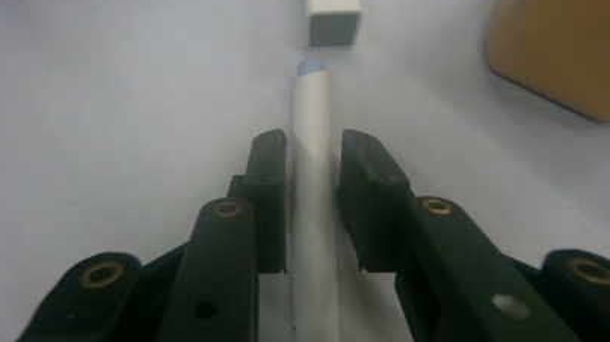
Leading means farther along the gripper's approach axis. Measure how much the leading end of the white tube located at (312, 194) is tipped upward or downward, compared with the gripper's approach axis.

Upward by 49 deg.

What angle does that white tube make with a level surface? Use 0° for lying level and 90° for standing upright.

1 deg.

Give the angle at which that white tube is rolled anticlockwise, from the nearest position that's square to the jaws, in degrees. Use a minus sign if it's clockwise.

0

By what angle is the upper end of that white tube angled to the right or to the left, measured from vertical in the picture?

To the left by 1 deg.

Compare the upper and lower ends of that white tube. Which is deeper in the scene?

The upper end.

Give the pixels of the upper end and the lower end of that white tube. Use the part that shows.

(309, 59) and (316, 341)

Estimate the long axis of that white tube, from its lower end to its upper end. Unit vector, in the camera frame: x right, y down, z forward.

[-0.01, -0.93, 0.36]

